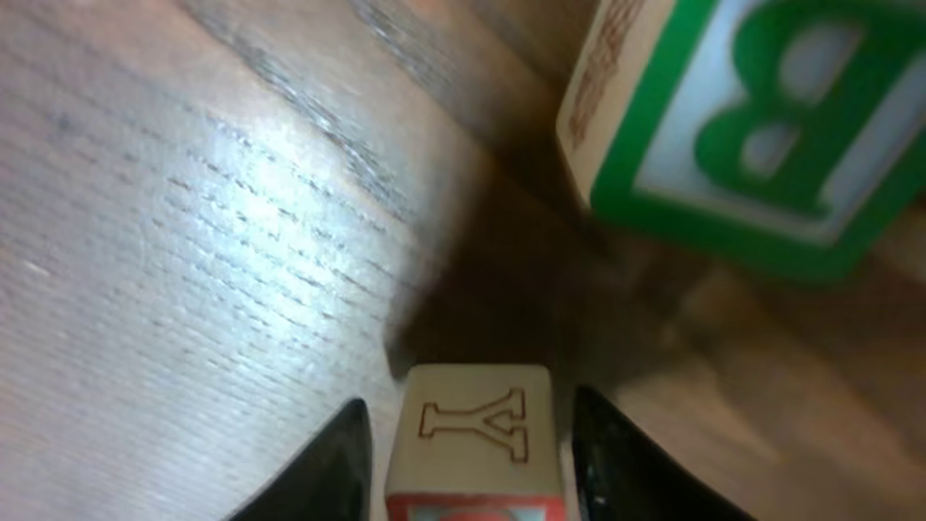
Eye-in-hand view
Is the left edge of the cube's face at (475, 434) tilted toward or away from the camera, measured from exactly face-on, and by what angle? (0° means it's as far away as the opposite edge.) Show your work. Normal (right, down, forward): x=-0.08, y=-0.75, z=-0.66
Result: 4 degrees away from the camera
